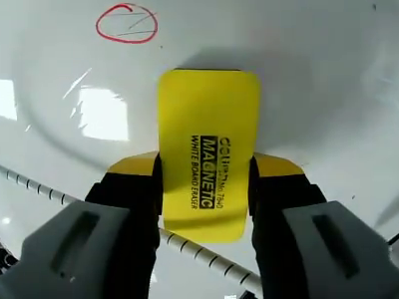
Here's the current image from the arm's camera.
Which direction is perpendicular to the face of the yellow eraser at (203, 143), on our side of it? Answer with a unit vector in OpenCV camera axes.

(-0.04, 0.34, -0.94)

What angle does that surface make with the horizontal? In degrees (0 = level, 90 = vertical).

6°

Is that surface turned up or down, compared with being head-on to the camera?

Down

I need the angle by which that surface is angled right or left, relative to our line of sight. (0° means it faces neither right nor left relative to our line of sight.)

Left by 1°

